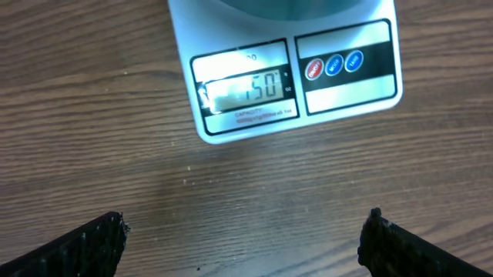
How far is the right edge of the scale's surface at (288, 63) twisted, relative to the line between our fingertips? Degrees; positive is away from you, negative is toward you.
2
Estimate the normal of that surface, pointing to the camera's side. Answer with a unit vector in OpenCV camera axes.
(0.03, 0.14, -0.99)
